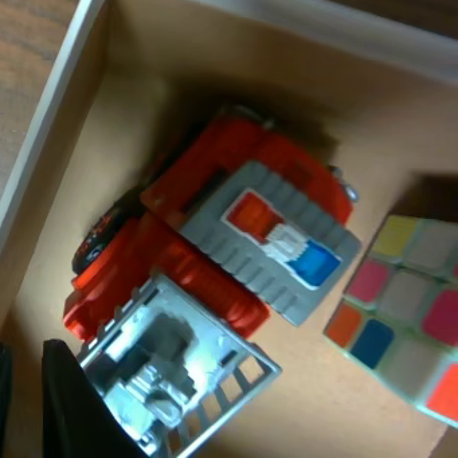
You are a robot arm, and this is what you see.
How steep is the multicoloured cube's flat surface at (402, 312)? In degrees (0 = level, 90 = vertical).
89 deg
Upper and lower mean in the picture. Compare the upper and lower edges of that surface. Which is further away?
upper
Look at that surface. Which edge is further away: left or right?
left
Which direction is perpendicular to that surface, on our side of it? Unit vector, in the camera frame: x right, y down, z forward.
x=-0.87, y=-0.39, z=-0.31
